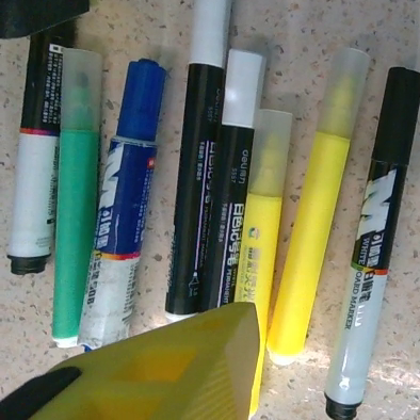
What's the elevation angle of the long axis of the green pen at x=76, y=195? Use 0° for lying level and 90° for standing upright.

2°

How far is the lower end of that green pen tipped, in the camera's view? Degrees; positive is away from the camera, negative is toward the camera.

6

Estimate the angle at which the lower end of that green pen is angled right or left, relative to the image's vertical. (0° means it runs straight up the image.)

Left by 4°

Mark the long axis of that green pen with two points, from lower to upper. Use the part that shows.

x=65, y=347 and x=87, y=51

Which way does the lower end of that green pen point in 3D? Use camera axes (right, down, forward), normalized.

(-0.06, 0.99, 0.12)

